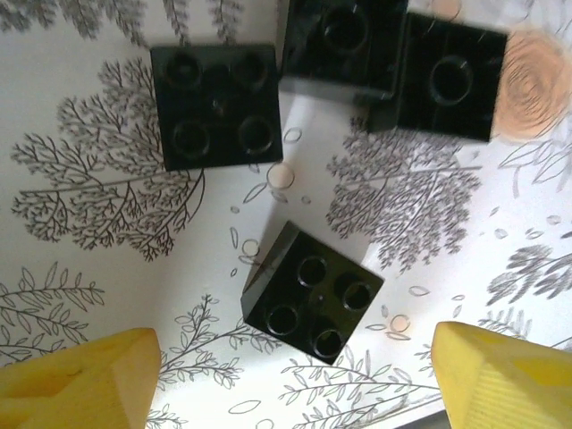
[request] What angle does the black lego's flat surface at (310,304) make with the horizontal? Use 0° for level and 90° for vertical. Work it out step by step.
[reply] Normal (right, down, forward): [0.16, 0.14, -0.98]
Up: [0.19, 0.13, -0.97]
Result: 2 degrees
